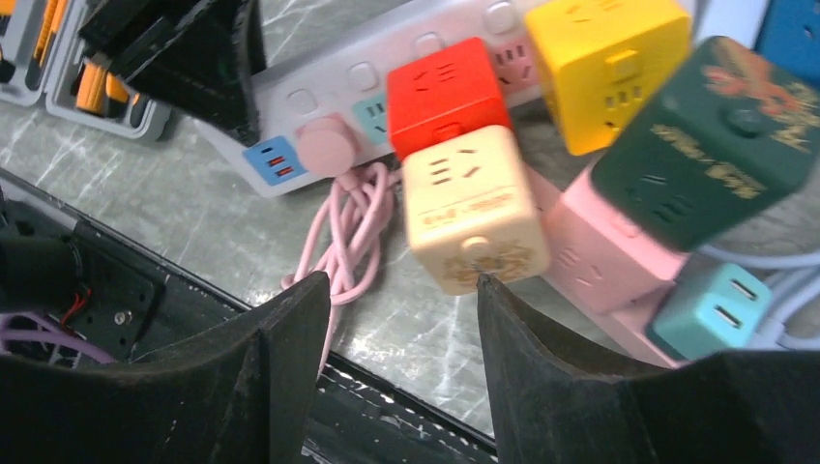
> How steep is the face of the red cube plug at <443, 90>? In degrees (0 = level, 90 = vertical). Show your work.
Normal (right, down, forward): (-0.36, -0.54, -0.76)
Up: (-0.25, -0.10, -0.96)
Result: 28°
